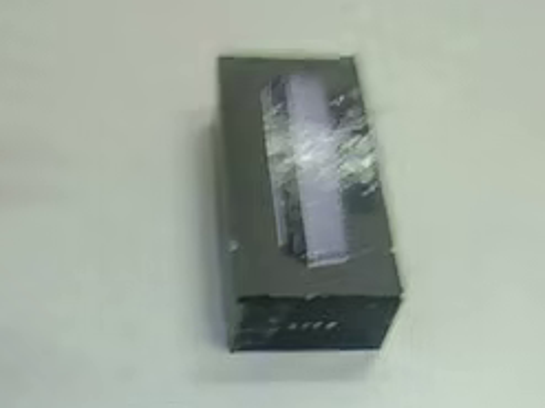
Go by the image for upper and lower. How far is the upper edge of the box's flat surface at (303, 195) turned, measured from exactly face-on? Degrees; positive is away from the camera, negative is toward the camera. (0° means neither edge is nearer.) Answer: 49
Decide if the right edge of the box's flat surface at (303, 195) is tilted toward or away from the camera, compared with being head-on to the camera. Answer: away
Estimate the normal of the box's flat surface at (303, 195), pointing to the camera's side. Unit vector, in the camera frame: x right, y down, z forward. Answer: [0.11, -0.74, -0.67]
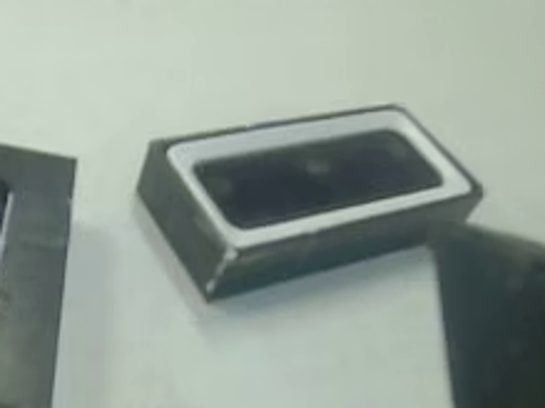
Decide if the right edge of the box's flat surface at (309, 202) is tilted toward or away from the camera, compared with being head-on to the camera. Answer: away
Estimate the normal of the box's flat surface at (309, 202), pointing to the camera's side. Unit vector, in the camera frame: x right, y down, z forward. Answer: [0.36, -0.70, -0.62]
